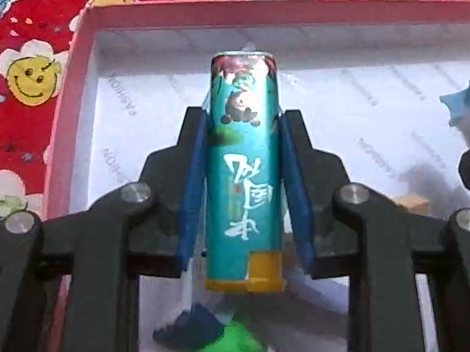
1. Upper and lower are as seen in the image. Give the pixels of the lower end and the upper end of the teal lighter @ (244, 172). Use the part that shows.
(244, 291) and (243, 51)
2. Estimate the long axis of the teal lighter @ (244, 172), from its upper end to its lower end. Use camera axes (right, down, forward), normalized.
(0.00, 0.98, -0.21)
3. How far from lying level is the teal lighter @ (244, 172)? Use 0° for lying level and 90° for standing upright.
9 degrees.
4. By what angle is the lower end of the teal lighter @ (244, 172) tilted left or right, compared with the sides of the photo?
0 degrees.
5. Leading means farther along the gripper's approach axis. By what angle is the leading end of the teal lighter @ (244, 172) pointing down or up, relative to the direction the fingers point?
39 degrees up.
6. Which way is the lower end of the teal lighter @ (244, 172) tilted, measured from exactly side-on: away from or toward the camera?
Toward.
